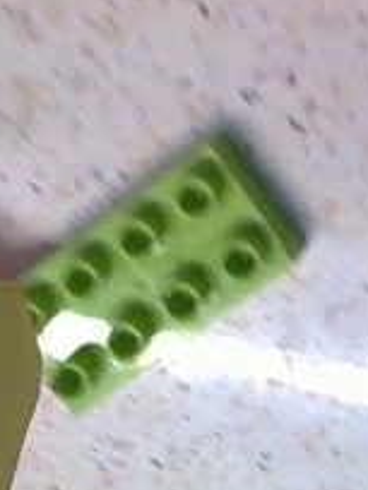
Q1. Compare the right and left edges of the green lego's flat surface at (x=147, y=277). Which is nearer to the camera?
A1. Right.

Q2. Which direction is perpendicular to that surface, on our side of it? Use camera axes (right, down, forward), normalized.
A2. (-0.38, 0.29, -0.88)

